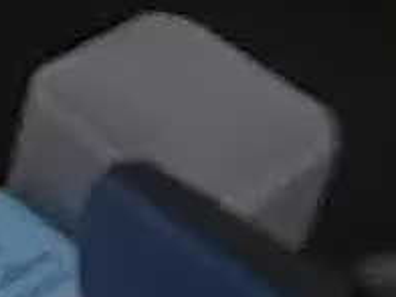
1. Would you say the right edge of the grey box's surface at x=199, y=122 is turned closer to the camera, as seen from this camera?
nope
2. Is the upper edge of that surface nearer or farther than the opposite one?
farther
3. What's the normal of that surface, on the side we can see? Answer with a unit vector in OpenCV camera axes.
(0.24, -0.75, -0.61)
